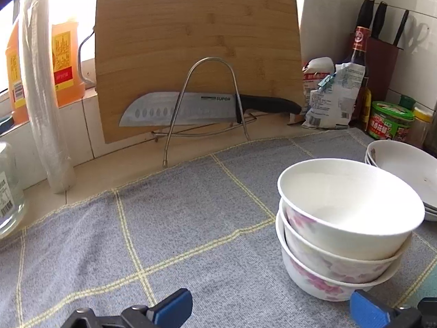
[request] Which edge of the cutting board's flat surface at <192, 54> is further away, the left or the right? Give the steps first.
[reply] Normal (right, down, forward): (0.44, 0.13, -0.89)
Result: the right edge
